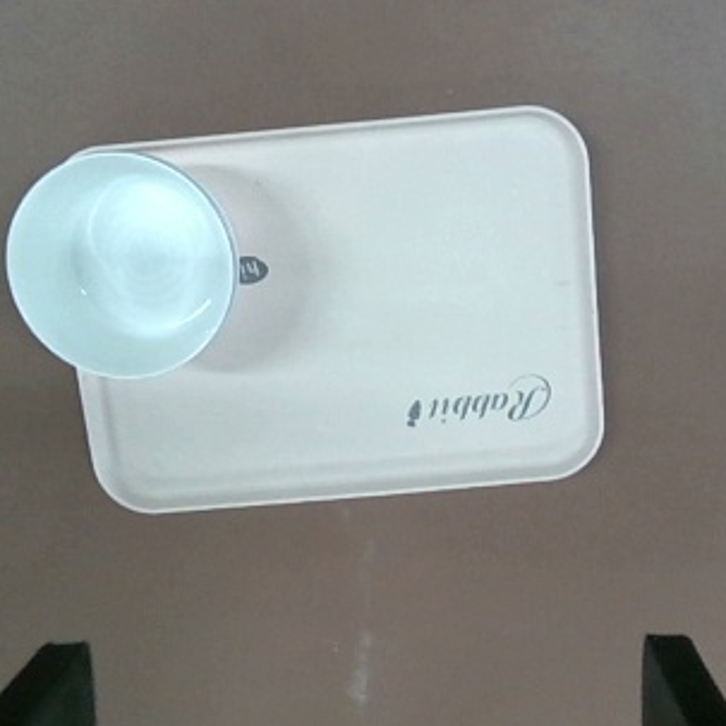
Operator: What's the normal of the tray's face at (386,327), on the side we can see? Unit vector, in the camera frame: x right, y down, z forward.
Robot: x=-0.07, y=0.26, z=-0.96
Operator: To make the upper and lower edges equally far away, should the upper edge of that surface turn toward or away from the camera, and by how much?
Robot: turn it 13° away from the camera
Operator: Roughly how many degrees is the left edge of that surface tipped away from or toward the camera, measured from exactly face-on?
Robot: 3° away from the camera
